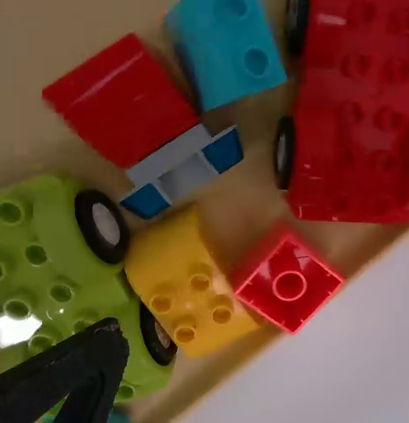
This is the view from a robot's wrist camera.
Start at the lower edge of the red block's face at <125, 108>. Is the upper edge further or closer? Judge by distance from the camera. closer
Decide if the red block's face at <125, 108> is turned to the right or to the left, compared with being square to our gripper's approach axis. right
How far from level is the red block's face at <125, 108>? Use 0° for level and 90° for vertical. 25 degrees
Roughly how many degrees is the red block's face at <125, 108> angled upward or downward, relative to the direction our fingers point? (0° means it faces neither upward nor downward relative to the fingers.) 13 degrees down
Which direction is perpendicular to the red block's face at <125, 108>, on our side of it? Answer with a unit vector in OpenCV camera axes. (0.20, 0.57, -0.80)
